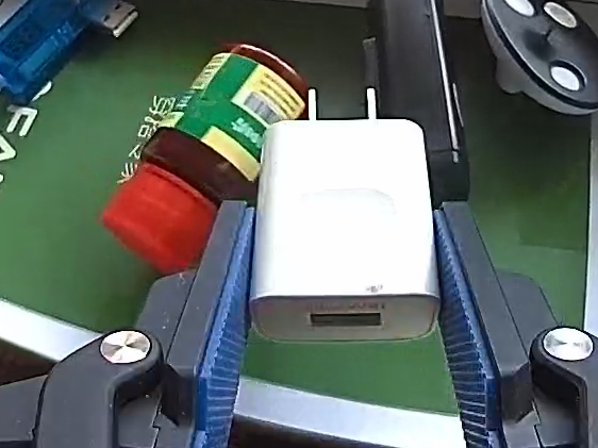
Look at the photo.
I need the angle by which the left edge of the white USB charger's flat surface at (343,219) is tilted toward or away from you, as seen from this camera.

2 deg away from me

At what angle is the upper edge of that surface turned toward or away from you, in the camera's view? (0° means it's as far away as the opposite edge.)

32 deg away from me

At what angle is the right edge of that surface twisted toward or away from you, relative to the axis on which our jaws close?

3 deg toward me

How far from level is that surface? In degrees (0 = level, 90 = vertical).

7 deg

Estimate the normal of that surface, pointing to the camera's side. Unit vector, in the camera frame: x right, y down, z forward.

[-0.09, -0.52, -0.85]

